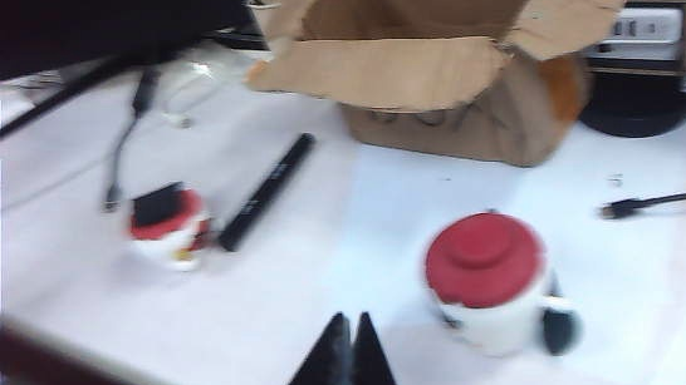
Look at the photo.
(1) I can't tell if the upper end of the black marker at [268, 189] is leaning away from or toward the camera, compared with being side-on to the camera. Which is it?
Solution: away
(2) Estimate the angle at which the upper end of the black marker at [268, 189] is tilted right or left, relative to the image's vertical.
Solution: 38° right
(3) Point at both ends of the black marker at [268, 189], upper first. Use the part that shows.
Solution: [311, 135] and [222, 247]
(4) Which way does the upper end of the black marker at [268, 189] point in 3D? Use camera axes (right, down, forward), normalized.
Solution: [0.39, -0.63, 0.67]
